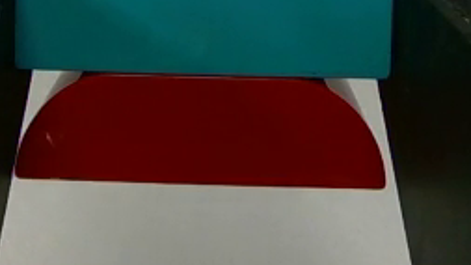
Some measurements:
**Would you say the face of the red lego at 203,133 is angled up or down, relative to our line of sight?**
Down.

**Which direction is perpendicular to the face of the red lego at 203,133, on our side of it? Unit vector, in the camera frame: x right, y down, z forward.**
[0.02, 0.43, -0.90]

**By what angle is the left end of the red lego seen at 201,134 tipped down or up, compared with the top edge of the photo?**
Up by 2°.

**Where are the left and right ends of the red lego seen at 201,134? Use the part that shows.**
21,126 and 382,140

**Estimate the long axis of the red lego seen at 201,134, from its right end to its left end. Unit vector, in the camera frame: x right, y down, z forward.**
[-1.00, -0.03, -0.03]

